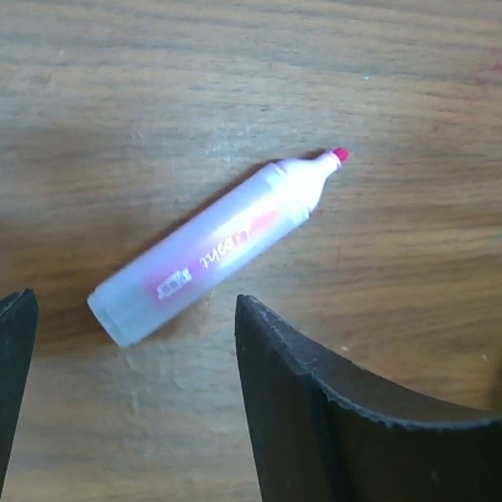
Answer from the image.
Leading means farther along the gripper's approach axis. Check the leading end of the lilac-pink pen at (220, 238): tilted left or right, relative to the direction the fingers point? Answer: right
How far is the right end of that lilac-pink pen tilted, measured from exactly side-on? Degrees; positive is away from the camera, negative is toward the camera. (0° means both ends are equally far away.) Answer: 12
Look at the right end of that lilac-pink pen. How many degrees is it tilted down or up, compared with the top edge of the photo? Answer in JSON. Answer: {"direction": "up", "degrees": 37}
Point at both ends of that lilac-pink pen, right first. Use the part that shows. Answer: (343, 145) and (101, 328)
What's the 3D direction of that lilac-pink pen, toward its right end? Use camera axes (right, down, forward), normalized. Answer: x=0.77, y=-0.60, z=0.22
